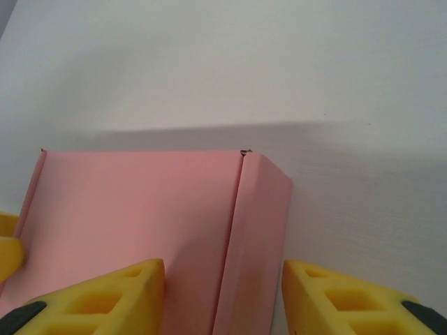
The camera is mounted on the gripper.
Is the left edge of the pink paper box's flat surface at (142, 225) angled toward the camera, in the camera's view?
no

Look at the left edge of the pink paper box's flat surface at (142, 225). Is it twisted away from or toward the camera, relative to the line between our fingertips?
away

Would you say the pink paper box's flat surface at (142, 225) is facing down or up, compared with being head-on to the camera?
up

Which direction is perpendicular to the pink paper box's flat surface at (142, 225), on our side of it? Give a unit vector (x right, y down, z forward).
[-0.51, -0.27, -0.81]

